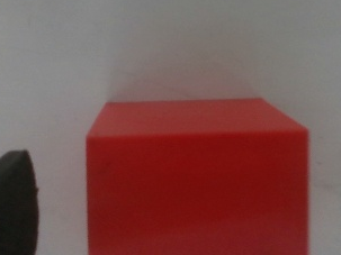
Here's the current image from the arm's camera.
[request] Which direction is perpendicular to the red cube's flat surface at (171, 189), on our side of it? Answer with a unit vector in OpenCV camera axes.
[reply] (0.10, 0.13, -0.99)
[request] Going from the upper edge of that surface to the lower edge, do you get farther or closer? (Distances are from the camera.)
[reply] Farther
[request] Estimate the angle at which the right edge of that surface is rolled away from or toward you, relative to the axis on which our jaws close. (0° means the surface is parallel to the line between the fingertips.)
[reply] Away by 8°
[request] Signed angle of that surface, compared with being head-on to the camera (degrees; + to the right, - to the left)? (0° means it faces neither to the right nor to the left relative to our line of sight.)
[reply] 6
